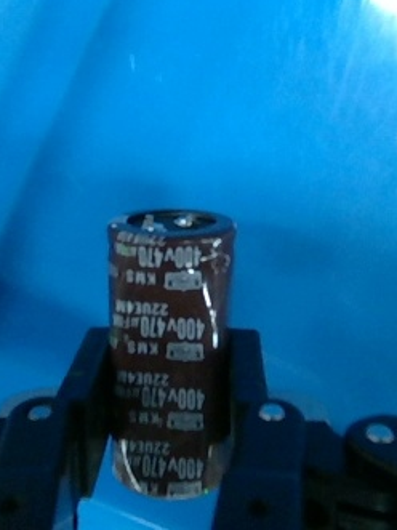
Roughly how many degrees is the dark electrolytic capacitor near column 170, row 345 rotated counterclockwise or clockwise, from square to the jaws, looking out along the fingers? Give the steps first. Ends: lower column 171, row 497; upper column 170, row 210
Axis, upper to lower (right, down, forward): (0.00, 0.96, 0.28)
Fingers: (0.02, -0.26, 0.96)
Result: 1° clockwise
